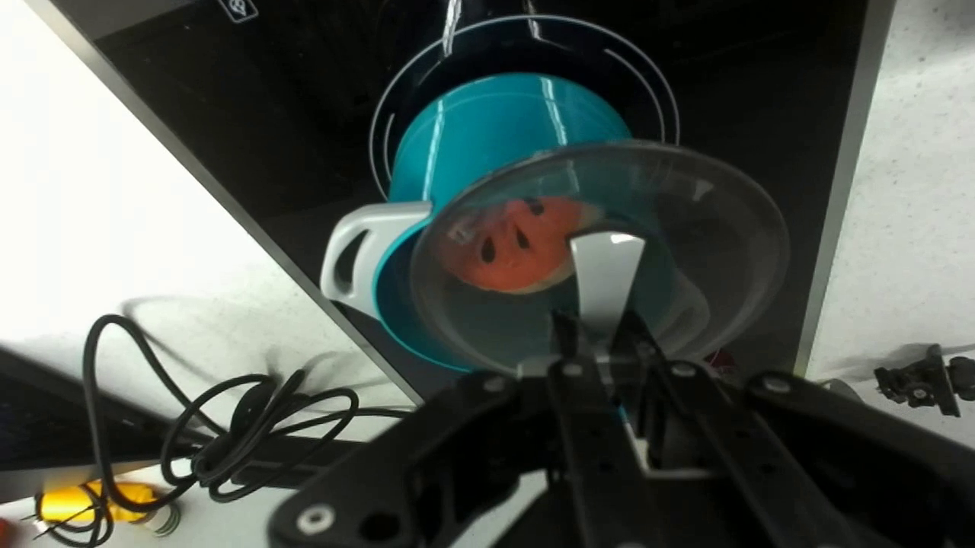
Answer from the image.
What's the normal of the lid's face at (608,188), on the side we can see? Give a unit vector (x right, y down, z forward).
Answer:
(-0.01, 0.72, -0.70)
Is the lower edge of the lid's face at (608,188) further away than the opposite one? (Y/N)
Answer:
Y
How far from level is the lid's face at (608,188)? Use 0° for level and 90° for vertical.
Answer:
6 degrees
